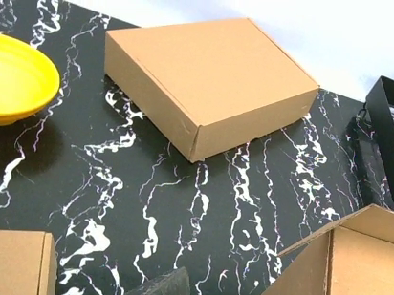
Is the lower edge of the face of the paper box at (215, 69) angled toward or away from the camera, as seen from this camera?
Toward.

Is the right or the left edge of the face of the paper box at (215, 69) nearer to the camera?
Left.

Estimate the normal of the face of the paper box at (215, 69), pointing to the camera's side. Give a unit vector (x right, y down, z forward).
[0.22, -0.69, -0.69]

